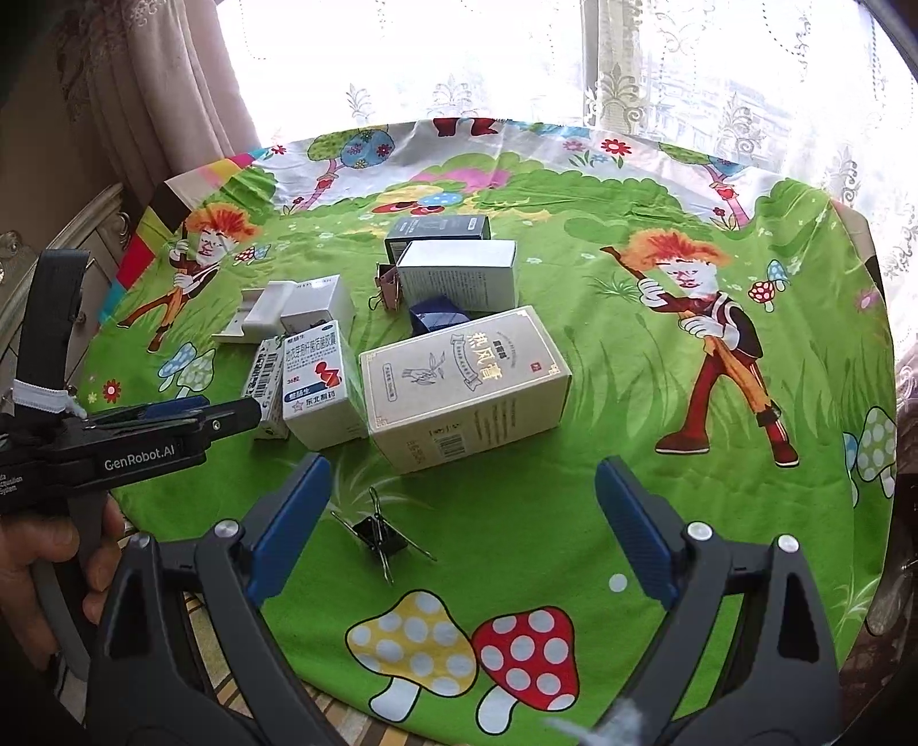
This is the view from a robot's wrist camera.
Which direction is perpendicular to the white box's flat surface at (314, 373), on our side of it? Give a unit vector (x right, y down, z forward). (-0.13, -0.60, -0.79)
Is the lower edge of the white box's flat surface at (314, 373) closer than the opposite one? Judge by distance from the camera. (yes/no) yes
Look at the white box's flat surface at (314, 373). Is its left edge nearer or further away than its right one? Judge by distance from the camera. further away
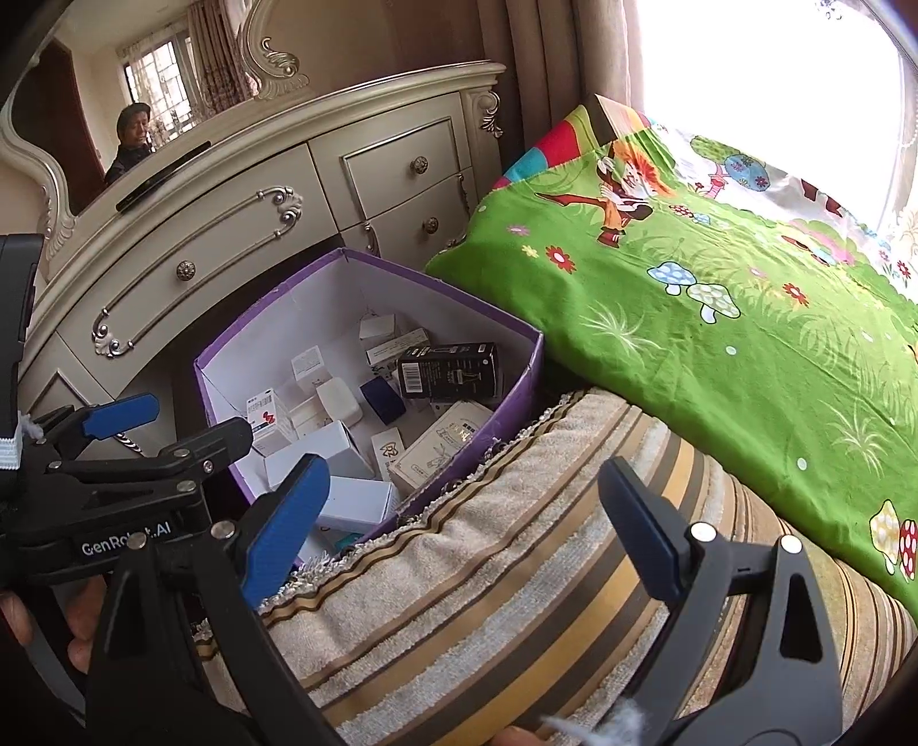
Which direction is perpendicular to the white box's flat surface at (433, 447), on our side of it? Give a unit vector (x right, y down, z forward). (-0.04, -0.71, -0.70)
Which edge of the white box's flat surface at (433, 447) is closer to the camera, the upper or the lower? the lower edge
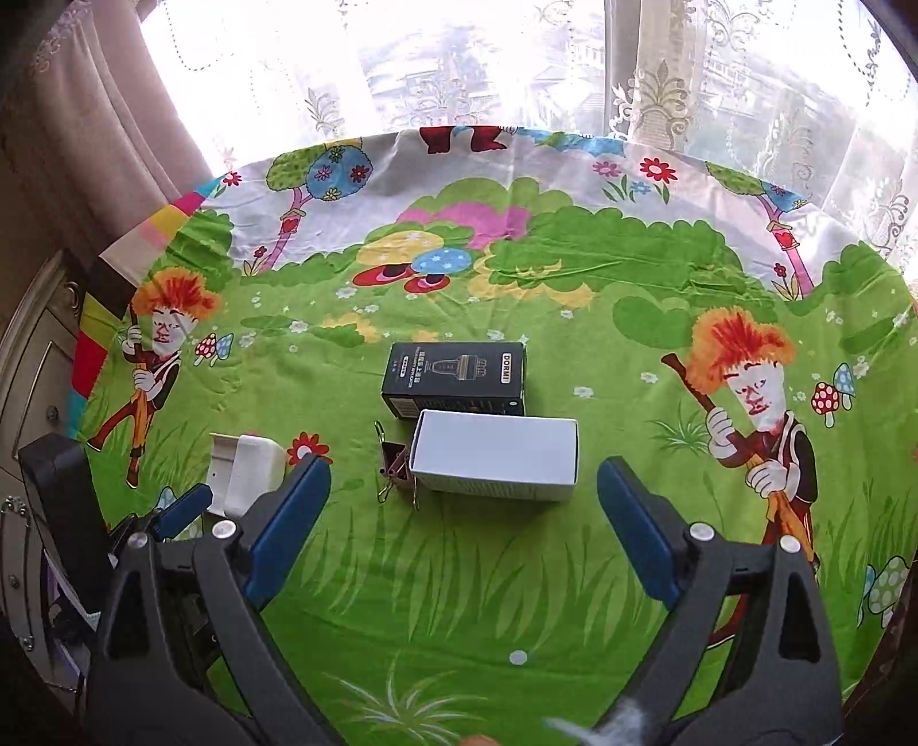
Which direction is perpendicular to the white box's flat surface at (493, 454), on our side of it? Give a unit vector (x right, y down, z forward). (-0.19, -0.50, -0.84)
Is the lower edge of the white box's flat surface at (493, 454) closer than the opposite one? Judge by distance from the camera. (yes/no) yes
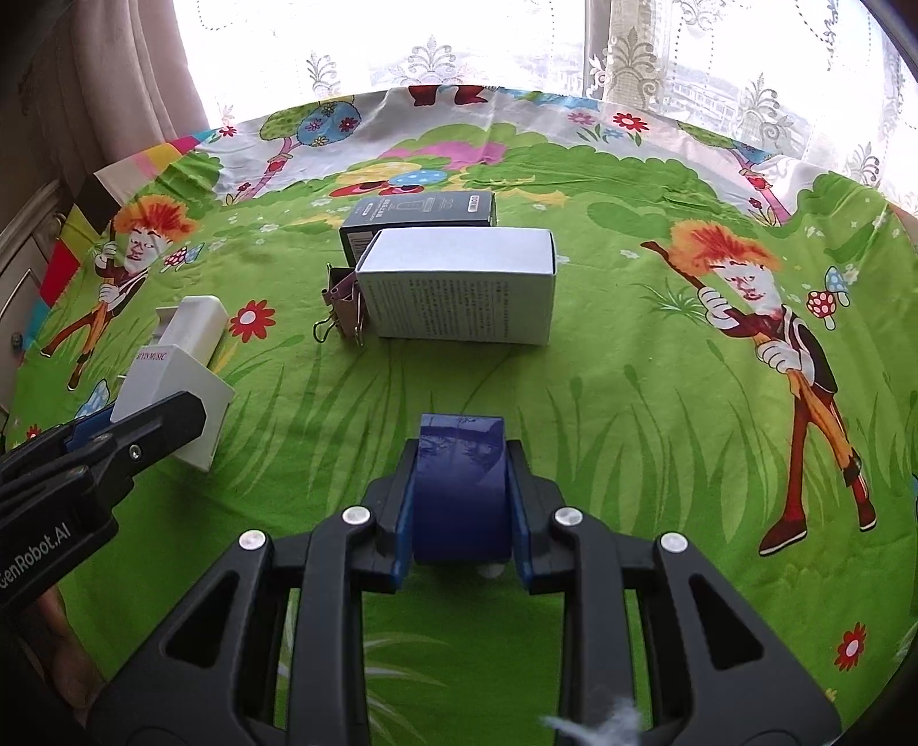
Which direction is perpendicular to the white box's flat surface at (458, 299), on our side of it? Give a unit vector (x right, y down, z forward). (-0.15, 0.78, -0.61)
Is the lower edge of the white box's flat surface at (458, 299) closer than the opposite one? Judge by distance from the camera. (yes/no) no
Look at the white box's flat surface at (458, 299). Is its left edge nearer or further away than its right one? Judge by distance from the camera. further away
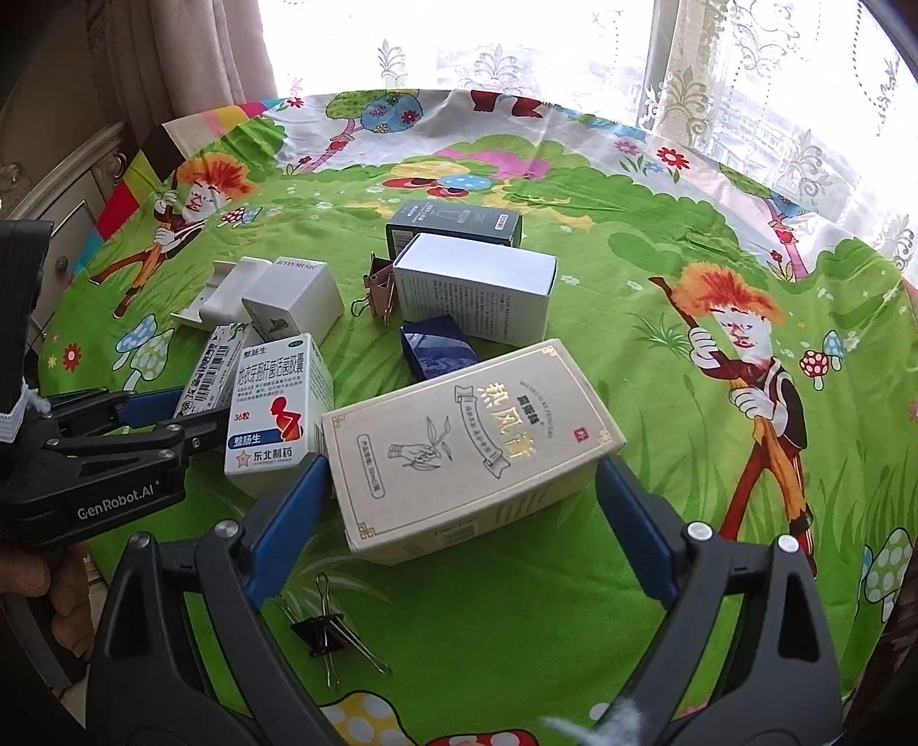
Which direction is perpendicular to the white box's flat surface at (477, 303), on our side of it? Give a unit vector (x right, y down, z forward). (-0.33, 0.75, -0.57)
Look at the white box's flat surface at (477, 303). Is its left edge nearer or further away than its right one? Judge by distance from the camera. further away
